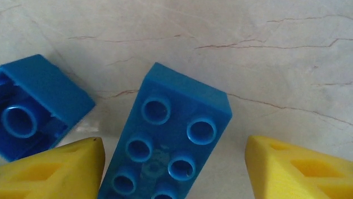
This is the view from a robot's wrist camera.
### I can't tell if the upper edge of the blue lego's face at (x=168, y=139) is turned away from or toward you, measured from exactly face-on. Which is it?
toward

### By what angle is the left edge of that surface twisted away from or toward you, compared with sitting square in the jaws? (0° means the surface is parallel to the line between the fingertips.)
6 degrees away

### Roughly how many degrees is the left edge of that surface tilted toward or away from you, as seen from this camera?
8 degrees away

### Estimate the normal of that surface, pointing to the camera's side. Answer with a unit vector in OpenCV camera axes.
x=-0.08, y=0.38, z=-0.92

